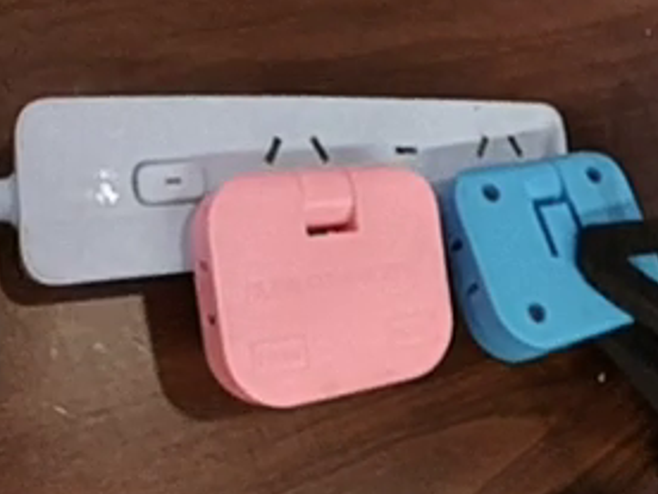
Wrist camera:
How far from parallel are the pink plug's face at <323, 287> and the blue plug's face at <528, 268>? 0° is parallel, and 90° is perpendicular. 15 deg
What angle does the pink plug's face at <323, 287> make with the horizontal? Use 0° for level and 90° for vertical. 3 deg
